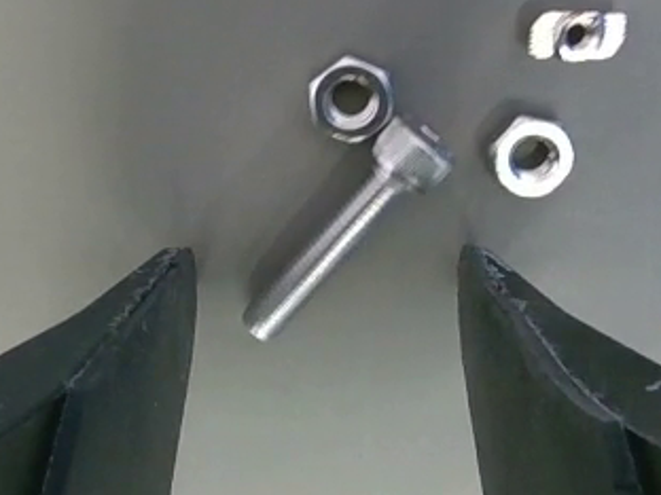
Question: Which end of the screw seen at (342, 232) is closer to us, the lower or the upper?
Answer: Upper

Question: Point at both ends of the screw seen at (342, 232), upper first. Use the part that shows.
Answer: (433, 132) and (251, 333)

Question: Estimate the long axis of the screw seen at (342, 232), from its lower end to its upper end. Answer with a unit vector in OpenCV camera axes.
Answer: x=0.64, y=-0.71, z=-0.30

